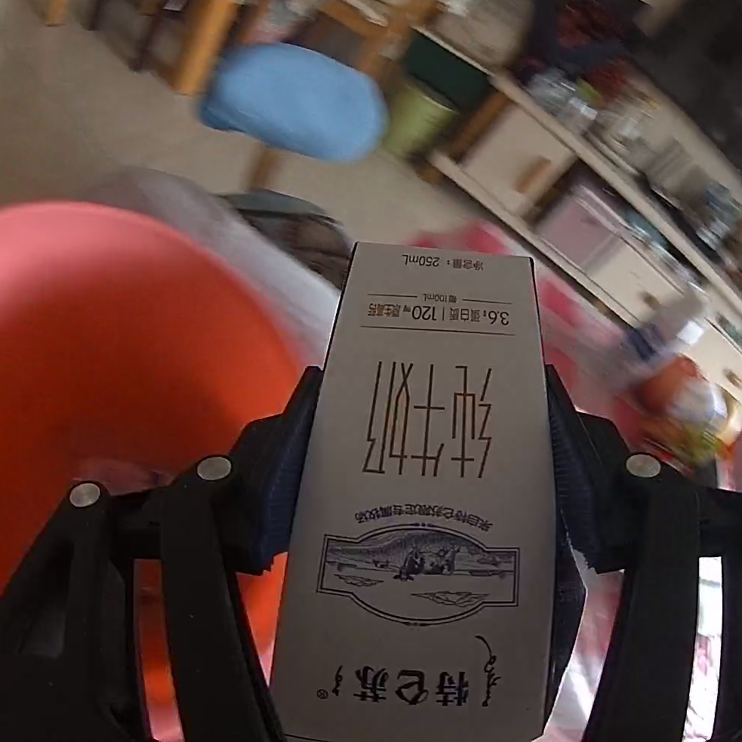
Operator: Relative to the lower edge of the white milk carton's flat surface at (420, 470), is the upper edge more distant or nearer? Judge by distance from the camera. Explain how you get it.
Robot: Normal (right, down, forward): x=-0.05, y=-0.47, z=-0.88
Result: More distant
